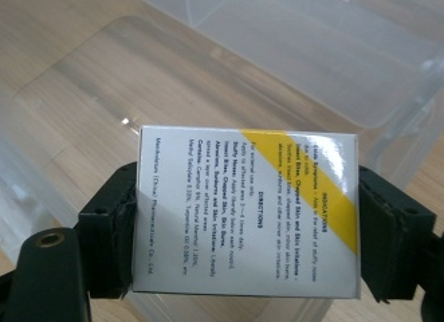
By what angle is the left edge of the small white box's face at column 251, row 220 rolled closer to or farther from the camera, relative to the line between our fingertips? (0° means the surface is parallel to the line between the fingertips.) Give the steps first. Normal (right, down, forward): [0.03, -0.15, -0.99]
Line between the fingertips: [1.00, 0.01, 0.03]
Result: 0°
